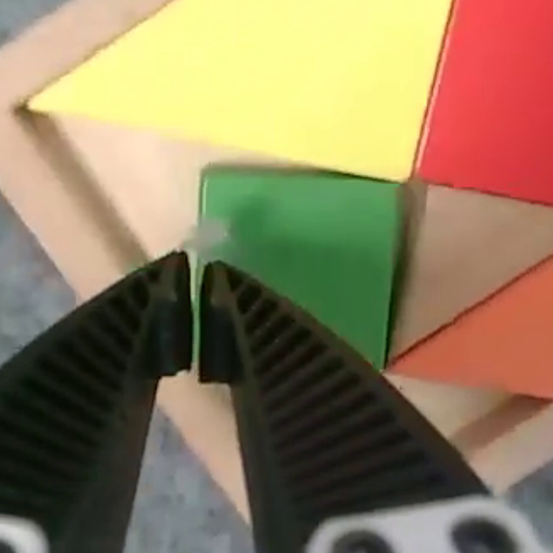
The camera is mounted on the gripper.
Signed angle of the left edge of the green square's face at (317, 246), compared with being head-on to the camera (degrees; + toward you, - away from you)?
7
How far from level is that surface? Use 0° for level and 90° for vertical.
2°
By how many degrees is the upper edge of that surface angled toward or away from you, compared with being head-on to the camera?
Toward me by 15°
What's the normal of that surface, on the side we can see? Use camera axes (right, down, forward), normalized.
x=0.07, y=0.29, z=-0.95
